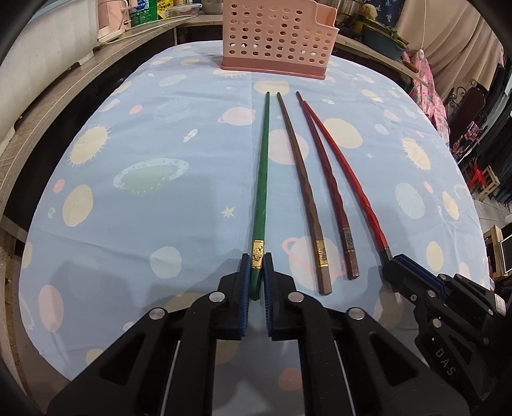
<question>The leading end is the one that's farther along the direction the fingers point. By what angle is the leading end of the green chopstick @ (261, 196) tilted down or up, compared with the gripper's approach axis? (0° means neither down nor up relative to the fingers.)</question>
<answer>up by 46 deg</answer>
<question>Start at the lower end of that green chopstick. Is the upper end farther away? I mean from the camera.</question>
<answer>yes</answer>
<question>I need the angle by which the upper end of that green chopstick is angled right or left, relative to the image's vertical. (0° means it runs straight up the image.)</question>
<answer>right by 4 deg</answer>
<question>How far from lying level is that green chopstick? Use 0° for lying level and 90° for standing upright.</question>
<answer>1 deg</answer>
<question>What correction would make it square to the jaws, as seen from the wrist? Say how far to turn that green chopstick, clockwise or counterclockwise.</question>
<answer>turn it counterclockwise by 6 deg</answer>
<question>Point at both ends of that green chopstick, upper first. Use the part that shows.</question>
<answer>(267, 92) and (254, 300)</answer>
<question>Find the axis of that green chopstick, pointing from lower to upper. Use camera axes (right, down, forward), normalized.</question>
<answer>(0.07, -0.88, 0.48)</answer>
